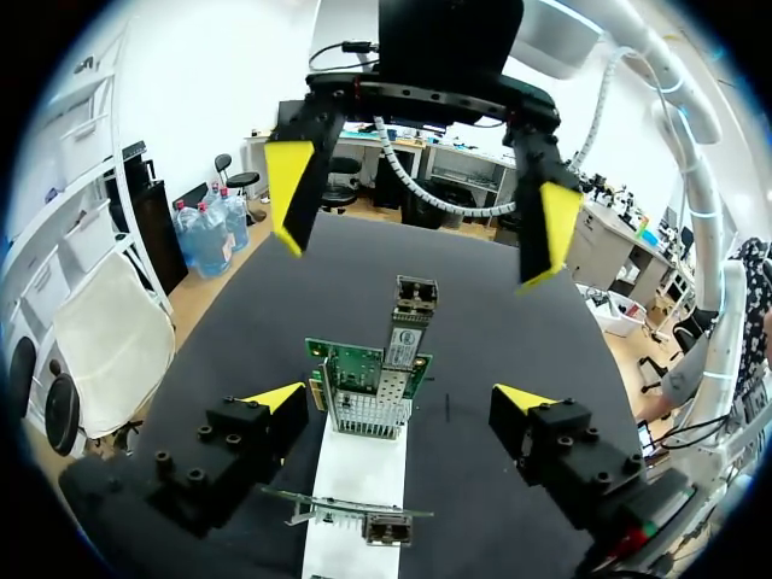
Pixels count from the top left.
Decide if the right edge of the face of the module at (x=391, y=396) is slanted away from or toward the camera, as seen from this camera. toward
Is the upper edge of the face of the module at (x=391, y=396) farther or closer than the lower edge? closer
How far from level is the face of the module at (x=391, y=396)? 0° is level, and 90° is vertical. 89°
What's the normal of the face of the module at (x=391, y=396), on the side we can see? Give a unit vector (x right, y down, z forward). [-0.09, 0.63, -0.77]
